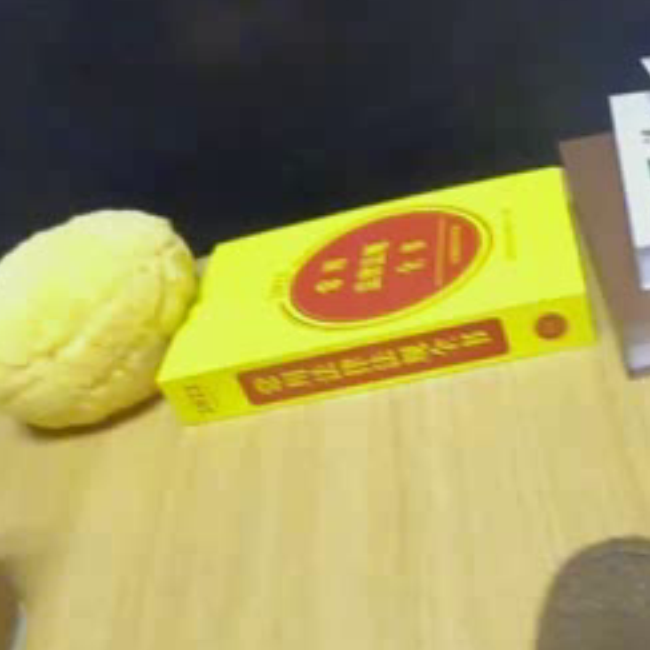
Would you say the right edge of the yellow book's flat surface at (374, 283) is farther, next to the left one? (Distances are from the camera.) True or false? False.
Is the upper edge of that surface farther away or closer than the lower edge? Farther away.
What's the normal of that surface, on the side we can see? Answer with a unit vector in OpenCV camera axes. [-0.36, -0.77, -0.53]
